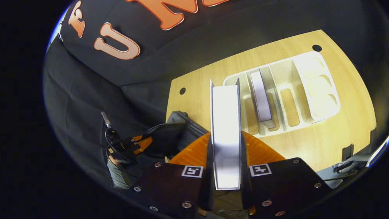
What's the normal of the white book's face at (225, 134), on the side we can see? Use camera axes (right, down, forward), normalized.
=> (-0.28, -0.14, -0.95)
